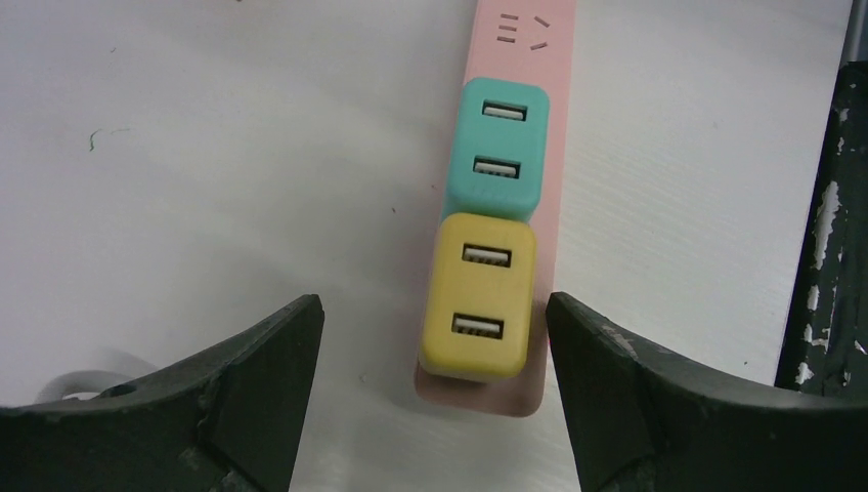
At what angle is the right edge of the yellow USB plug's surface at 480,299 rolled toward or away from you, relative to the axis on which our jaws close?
away by 3°

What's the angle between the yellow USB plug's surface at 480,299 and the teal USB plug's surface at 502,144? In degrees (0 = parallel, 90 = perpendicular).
0°

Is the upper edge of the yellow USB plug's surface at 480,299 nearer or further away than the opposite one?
further away

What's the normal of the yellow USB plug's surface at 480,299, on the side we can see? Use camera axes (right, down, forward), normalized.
[0.03, -0.31, -0.95]

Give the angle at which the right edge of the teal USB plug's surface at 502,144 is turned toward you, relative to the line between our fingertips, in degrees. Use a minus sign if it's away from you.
-3

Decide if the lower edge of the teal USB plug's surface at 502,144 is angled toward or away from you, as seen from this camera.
toward

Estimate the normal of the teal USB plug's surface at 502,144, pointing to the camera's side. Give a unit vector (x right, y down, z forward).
[0.04, -0.30, -0.95]

